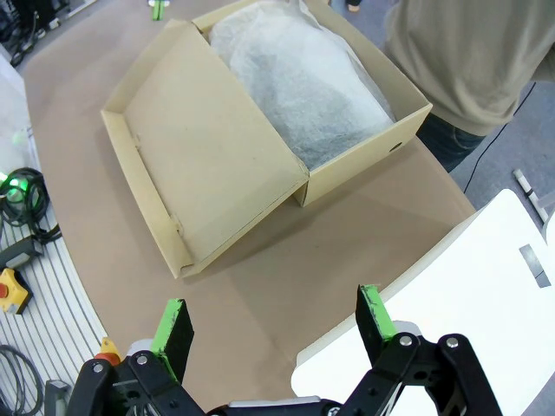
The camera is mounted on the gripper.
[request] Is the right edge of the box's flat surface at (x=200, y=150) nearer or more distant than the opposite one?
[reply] Nearer
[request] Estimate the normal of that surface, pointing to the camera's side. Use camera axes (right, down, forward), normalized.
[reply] (-0.53, 0.11, -0.84)
